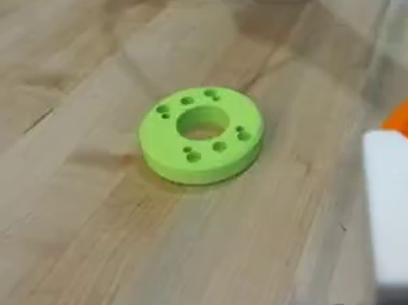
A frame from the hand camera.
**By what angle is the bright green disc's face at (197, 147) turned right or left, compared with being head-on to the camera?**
8 degrees left

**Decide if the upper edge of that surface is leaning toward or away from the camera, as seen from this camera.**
Away from the camera

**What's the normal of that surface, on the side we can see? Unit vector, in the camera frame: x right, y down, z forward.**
x=-0.10, y=-0.68, z=-0.73

